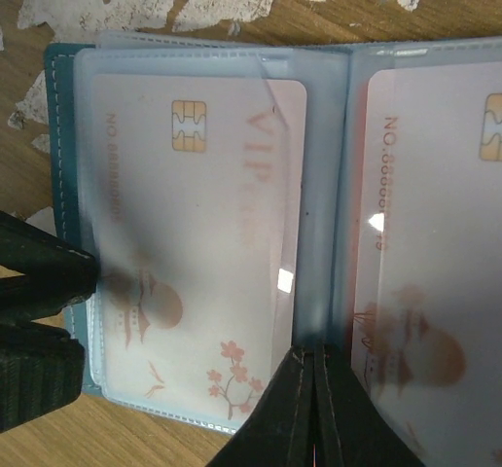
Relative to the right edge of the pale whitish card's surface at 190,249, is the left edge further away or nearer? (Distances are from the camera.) further away
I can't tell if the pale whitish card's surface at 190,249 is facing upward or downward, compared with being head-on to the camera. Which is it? down
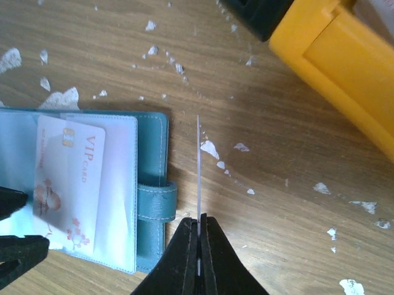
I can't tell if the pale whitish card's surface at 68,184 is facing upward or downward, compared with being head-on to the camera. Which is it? down
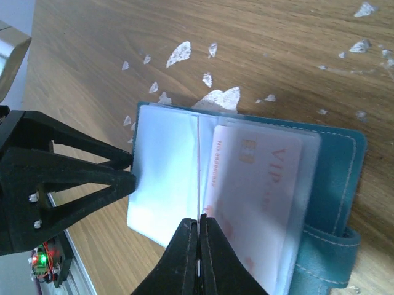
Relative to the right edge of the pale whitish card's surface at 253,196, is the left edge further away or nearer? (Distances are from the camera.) further away
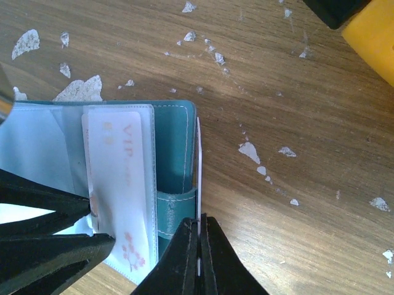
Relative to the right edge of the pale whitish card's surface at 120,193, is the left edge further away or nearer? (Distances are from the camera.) further away
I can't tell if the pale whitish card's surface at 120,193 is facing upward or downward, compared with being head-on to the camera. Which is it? down
